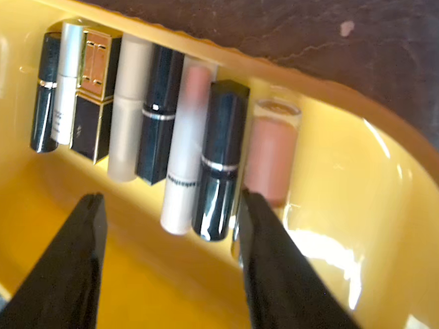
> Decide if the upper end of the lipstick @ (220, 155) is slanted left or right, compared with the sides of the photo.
right
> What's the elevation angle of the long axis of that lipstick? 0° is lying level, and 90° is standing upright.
1°
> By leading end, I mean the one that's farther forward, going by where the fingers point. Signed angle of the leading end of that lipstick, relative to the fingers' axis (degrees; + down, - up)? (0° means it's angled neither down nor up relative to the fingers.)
-70
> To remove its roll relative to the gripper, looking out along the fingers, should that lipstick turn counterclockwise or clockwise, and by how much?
turn it counterclockwise by 7°
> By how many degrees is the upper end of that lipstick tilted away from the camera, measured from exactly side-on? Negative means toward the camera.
-26
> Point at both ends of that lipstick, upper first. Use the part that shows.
(231, 80) and (208, 240)
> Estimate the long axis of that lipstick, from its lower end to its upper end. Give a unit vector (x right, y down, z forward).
(0.17, -0.88, -0.44)
